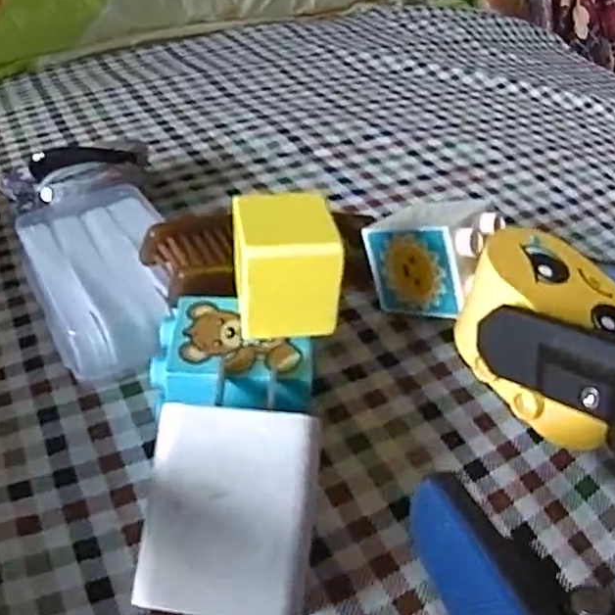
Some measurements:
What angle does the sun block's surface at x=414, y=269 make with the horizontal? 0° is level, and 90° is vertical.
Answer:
84°.
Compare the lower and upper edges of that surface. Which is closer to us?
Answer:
Upper.
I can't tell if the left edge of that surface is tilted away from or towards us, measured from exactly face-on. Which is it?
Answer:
Away.
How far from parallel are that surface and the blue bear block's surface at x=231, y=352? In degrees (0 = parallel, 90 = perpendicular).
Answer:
84°.
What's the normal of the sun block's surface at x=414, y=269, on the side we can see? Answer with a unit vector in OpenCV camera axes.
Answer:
x=-0.69, y=0.35, z=-0.63
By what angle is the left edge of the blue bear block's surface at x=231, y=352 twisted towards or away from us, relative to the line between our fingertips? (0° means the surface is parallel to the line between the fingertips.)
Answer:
Away by 5°.
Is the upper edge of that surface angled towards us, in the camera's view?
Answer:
No.
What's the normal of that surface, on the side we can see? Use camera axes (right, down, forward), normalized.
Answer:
x=0.06, y=-0.75, z=-0.65
